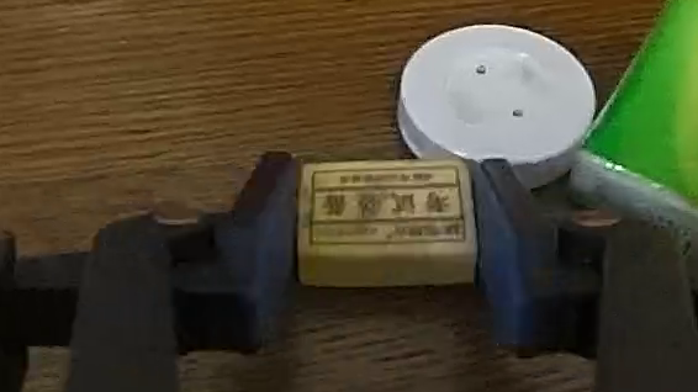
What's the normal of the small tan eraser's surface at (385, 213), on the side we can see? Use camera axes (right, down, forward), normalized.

(-0.06, -0.55, -0.84)

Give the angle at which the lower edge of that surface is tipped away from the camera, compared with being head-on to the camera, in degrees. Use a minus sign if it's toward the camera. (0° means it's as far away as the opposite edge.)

-32

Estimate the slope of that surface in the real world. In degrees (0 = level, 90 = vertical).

6 degrees.

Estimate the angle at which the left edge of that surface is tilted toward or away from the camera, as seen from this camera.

2 degrees away from the camera.

